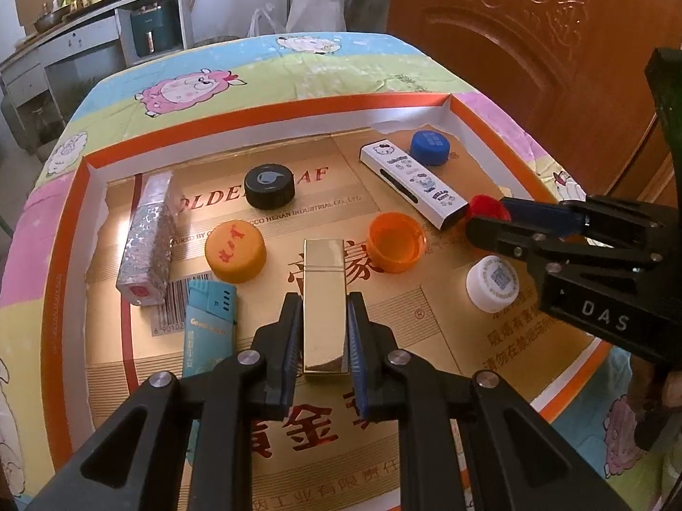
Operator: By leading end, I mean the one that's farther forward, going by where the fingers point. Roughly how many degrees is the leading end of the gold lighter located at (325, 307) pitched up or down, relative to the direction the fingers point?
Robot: up by 37°
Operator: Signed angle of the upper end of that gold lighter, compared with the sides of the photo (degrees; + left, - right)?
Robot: 1
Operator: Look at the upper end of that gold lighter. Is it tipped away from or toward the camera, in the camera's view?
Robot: away from the camera
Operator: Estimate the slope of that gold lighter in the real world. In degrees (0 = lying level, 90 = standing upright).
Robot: 1°
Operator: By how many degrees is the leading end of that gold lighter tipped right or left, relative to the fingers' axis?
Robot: left by 1°
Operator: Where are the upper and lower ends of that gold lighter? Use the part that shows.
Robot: (324, 238) and (326, 375)
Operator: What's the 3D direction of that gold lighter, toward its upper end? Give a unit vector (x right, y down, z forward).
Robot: [-0.04, -0.85, 0.53]
